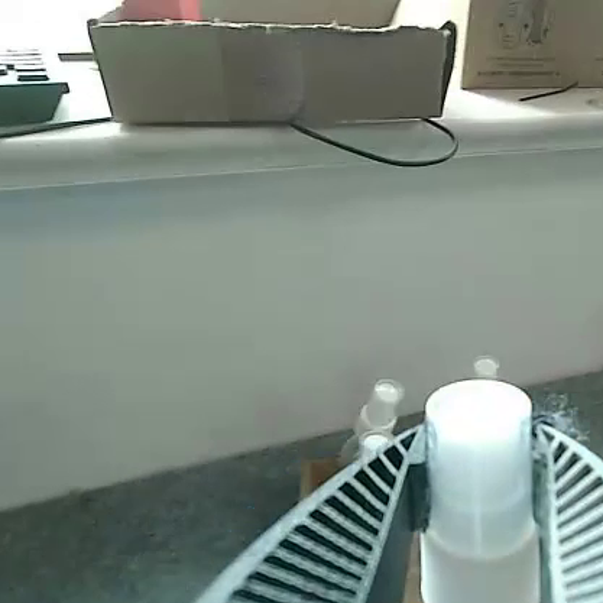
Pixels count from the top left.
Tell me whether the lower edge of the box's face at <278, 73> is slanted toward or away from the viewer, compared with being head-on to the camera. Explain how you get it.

Normal (right, down, forward): (0.03, 0.64, -0.77)
Result: Away

